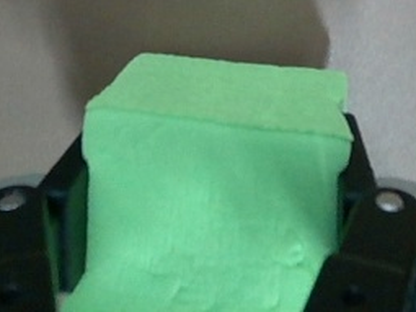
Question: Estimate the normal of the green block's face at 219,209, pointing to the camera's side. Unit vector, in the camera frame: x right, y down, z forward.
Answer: [-0.12, 0.29, -0.95]

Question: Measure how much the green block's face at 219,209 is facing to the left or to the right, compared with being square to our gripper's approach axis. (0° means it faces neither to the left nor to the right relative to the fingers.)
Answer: 2 degrees to the left

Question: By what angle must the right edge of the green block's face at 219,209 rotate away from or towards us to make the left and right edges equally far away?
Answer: turn it 6 degrees away from us

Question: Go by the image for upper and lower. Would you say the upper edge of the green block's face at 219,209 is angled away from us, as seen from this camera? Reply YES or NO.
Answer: NO

